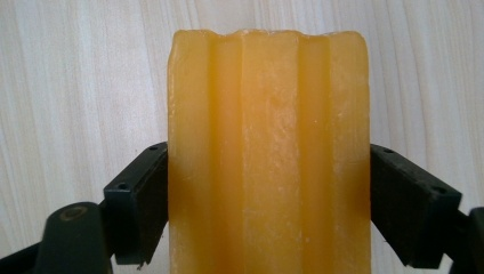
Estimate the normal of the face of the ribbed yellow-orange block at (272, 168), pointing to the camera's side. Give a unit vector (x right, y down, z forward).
x=0.00, y=-0.01, z=-1.00
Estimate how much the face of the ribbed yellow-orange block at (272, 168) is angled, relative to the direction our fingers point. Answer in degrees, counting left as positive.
1
